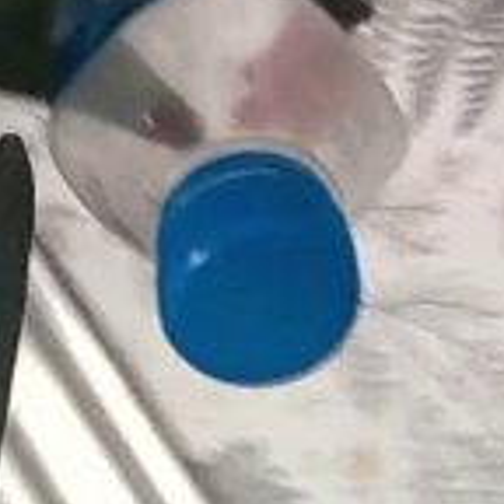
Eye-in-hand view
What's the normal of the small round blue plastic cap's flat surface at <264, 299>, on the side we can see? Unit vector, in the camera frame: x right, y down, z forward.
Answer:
[0.04, 0.41, -0.91]
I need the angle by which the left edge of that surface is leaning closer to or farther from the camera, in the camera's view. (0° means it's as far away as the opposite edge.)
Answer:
3° closer
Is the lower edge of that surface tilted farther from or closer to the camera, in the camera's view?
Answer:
farther
